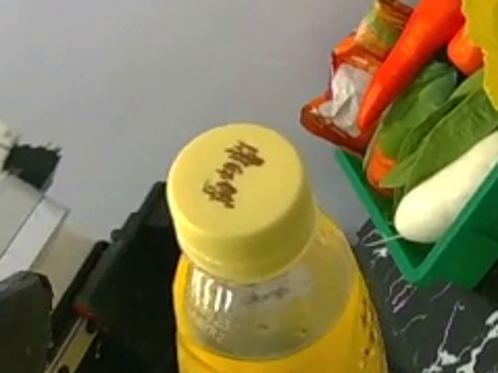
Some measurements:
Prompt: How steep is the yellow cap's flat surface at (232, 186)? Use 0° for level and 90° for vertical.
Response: 58°

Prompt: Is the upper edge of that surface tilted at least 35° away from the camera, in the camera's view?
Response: nope

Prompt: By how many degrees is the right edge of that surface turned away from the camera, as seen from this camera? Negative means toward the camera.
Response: -4

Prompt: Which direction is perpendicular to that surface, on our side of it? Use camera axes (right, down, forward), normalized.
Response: [-0.04, -0.40, -0.92]

